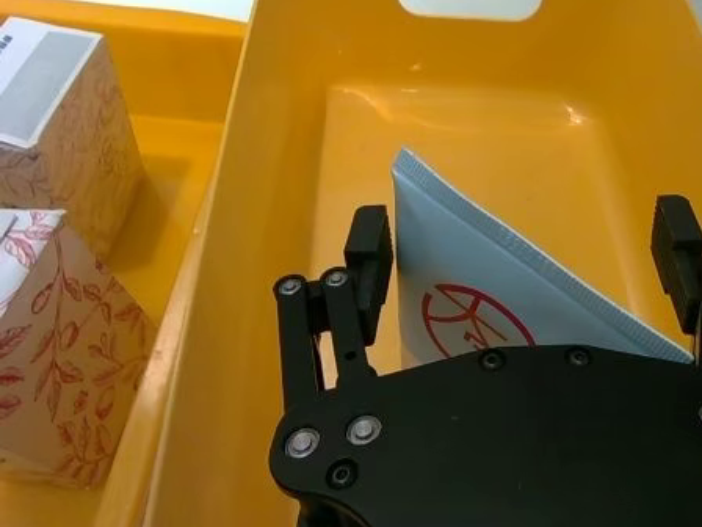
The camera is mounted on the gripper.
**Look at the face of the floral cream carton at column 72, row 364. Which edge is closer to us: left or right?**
Left.

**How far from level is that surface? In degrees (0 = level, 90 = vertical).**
90°.

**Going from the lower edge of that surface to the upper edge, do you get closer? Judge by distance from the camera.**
Yep.

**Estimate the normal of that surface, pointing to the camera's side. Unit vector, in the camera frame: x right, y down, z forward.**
[0.98, 0.13, -0.12]

